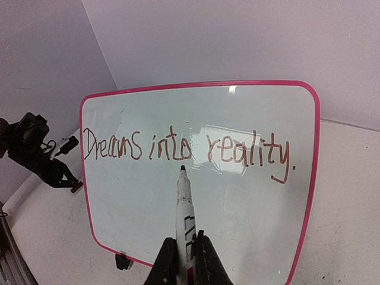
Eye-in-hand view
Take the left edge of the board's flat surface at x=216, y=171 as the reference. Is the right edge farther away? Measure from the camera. no
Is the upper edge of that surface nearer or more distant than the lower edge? nearer
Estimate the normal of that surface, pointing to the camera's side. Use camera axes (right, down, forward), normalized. x=-0.36, y=0.11, z=-0.93
